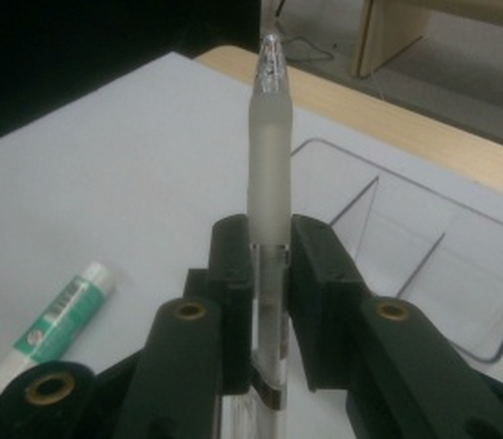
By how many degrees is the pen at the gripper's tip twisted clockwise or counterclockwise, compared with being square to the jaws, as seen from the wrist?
1° CW
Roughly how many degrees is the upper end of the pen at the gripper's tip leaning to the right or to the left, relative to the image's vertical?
0°
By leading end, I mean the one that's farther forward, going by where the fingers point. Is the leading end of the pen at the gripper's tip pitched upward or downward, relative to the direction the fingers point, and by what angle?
68° up
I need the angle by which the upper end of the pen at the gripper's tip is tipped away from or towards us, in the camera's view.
2° away
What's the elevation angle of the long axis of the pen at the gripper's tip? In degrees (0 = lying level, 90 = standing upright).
38°
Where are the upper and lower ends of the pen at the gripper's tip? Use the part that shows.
x=272, y=35 and x=269, y=437
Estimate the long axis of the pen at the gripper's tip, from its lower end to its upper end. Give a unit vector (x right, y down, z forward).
(0.01, -1.00, 0.07)
